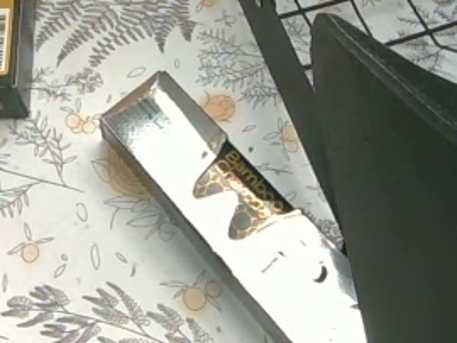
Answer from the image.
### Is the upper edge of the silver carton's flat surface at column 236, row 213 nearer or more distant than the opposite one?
more distant

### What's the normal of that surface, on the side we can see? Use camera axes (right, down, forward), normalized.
[0.08, -0.35, -0.94]

